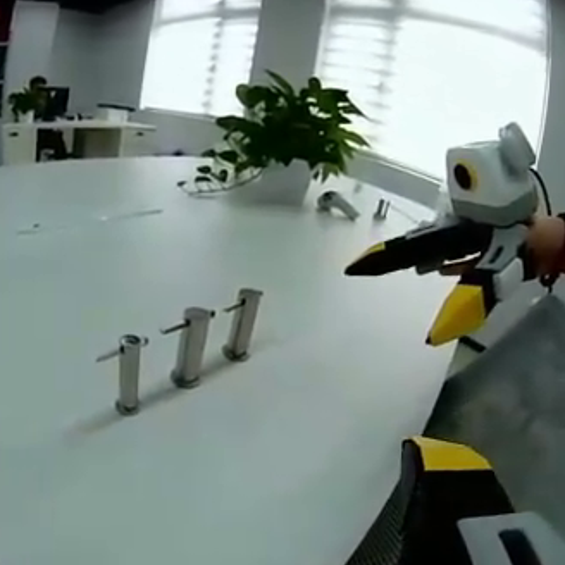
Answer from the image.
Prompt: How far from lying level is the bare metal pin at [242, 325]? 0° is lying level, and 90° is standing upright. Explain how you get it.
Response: Ends: upper [250, 288]; lower [234, 361]
Axis, lower to upper (right, down, forward): (0.22, -0.93, -0.31)
Up: (0.25, -0.88, -0.40)
Result: 84°

